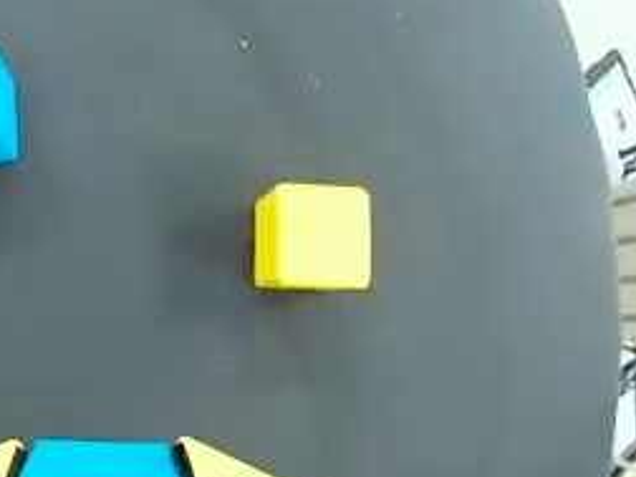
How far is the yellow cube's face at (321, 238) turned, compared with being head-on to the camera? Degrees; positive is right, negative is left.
21
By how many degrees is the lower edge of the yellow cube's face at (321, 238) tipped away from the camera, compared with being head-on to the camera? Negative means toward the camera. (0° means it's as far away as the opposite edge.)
-7
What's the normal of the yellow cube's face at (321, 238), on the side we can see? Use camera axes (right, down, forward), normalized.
x=0.35, y=-0.12, z=-0.93
